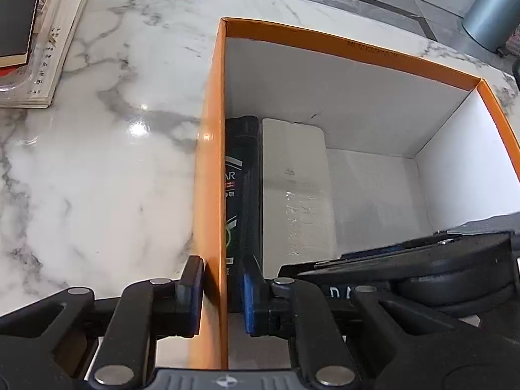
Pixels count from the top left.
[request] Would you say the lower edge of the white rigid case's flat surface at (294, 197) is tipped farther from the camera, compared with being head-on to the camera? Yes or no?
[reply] No
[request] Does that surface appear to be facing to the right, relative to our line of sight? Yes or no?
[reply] Yes
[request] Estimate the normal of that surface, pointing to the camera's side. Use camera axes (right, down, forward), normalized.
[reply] x=0.34, y=-0.47, z=-0.82
